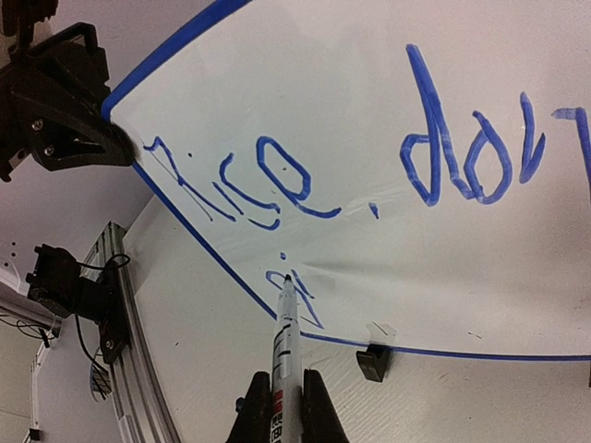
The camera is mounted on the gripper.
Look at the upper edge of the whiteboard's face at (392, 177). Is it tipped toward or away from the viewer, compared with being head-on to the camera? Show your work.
Normal (right, down, forward): [-0.38, 0.72, -0.58]
Result: Toward
